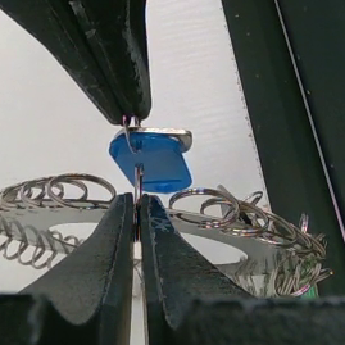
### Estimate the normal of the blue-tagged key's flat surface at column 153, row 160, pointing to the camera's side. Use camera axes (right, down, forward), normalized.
(0.10, 0.87, -0.48)

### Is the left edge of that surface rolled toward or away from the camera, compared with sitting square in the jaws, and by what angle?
toward by 4 deg

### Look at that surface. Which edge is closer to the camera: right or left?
left

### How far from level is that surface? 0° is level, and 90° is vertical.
81 deg

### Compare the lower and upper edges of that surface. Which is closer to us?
upper

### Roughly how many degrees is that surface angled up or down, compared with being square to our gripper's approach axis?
down by 7 deg

